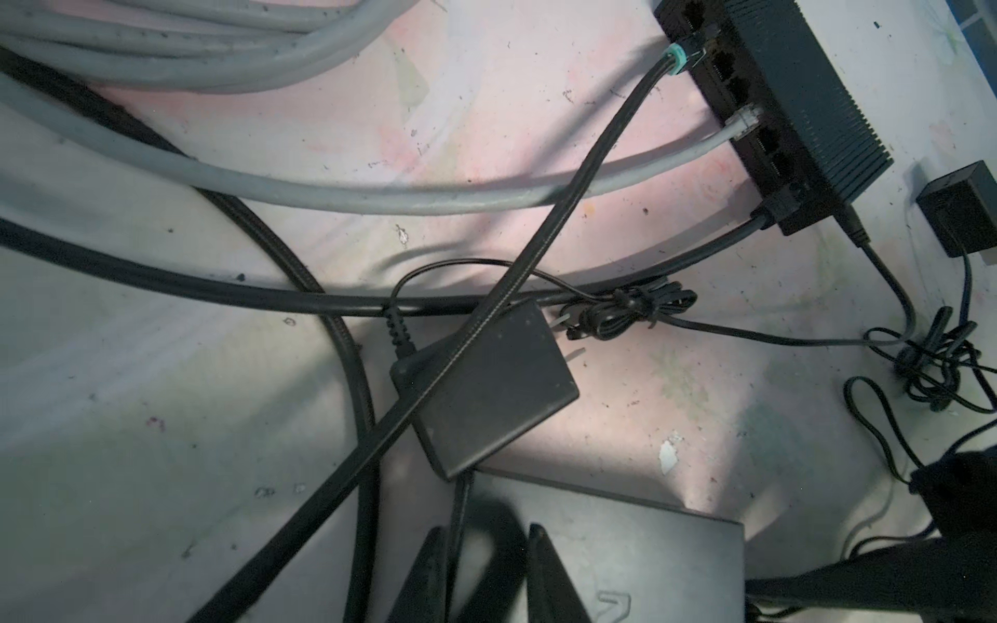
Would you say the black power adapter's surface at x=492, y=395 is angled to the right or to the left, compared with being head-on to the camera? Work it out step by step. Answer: Normal (right, down, forward): (0.32, -0.28, -0.91)
Result: To the right
